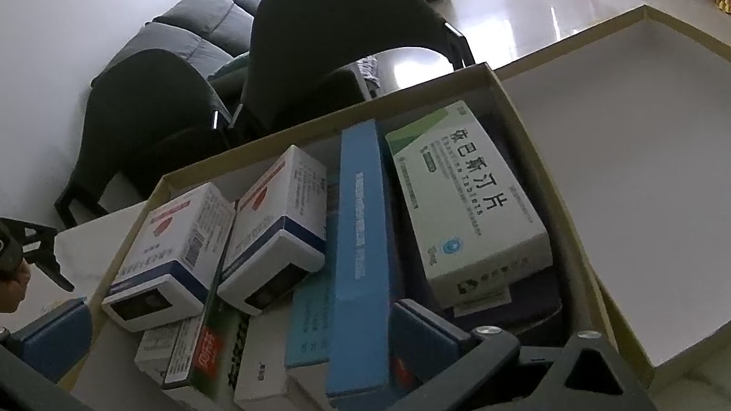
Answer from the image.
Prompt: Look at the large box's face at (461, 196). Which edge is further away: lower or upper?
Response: Upper.

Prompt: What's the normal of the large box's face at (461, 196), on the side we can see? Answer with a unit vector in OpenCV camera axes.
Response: x=-0.38, y=-0.71, z=-0.59

